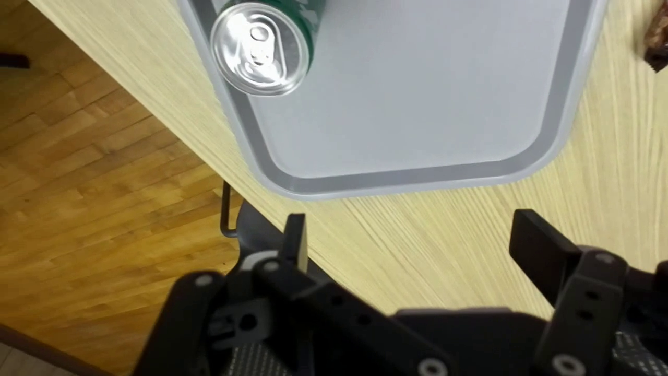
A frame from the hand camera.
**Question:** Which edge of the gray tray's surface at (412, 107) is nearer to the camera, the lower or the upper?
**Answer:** Upper

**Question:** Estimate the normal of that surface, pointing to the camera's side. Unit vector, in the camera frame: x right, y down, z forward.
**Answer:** [-0.06, 0.69, -0.72]

